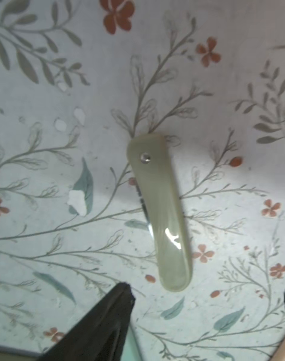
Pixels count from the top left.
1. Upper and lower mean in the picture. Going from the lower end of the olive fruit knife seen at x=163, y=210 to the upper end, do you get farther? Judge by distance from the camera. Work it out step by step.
Ends: upper x=147, y=133; lower x=180, y=291
Axis, lower to upper (right, down, forward): (-0.22, -0.93, -0.29)
Result: No.
